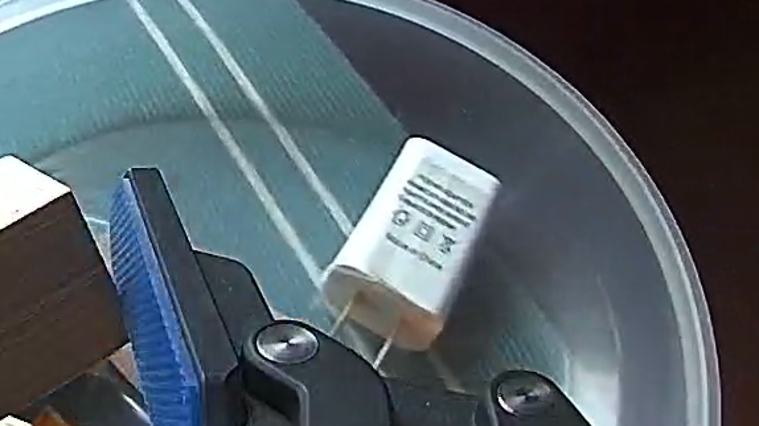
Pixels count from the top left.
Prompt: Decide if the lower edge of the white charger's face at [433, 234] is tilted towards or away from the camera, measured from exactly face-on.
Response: towards the camera

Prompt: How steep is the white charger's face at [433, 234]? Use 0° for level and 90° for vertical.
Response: 3 degrees

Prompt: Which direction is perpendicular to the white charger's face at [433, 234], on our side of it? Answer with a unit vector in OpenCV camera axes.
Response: x=0.26, y=-0.50, z=-0.83

